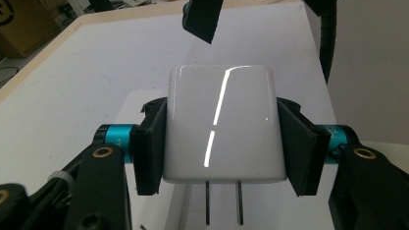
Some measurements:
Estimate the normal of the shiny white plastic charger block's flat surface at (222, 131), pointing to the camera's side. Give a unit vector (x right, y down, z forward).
(-0.02, -0.33, -0.94)
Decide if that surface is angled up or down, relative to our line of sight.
Up.
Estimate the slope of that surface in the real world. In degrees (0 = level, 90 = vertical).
24 degrees.
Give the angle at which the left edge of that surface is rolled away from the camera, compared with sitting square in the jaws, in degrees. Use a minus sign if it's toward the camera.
2
